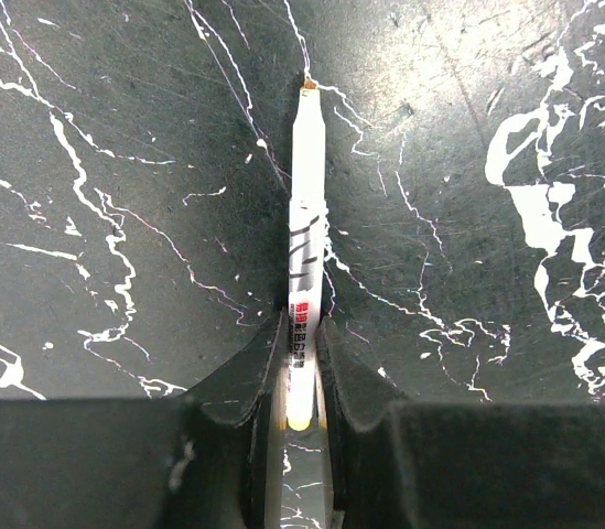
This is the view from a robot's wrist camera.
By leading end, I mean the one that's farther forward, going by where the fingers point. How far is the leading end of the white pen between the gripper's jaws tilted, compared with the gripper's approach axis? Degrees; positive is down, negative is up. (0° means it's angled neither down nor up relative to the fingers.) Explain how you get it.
Ends: upper (312, 78); lower (299, 430)
Axis, lower to upper (right, down, forward): [0.03, -0.86, -0.52]
Fingers: [0.02, -0.76, 0.65]
Result: -71
